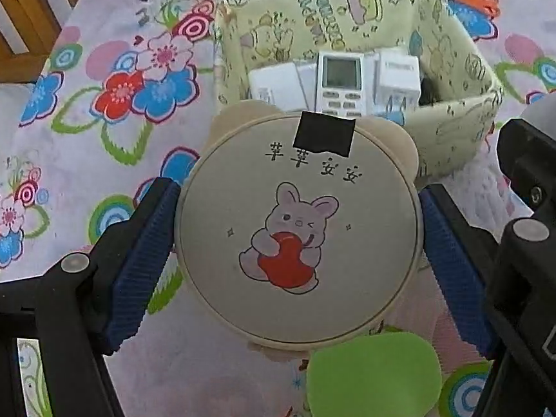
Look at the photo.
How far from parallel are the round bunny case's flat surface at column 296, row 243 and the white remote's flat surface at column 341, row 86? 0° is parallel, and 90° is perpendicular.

10°

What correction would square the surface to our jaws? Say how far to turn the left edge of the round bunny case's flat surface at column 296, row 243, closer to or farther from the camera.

0°

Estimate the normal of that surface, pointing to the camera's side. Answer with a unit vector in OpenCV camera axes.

x=-0.03, y=-0.21, z=-0.98

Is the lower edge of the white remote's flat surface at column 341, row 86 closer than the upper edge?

yes

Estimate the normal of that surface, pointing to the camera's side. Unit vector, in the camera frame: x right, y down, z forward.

x=-0.03, y=-0.38, z=-0.92

